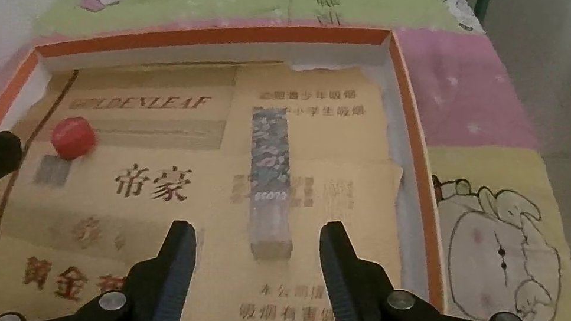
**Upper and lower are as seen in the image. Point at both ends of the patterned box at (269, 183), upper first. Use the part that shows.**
(268, 107) and (271, 259)

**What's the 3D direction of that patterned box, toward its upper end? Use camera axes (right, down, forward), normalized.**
[-0.04, -0.86, 0.52]

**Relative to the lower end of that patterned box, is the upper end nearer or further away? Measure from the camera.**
Further away.

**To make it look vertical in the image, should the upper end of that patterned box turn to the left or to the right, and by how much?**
Turn it right by 1 deg.

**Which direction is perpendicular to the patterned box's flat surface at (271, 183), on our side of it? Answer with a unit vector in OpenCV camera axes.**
[-0.06, -0.52, -0.85]

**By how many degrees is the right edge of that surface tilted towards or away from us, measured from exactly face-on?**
Towards by 6 deg.

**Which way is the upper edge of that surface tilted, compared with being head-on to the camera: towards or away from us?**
Away.

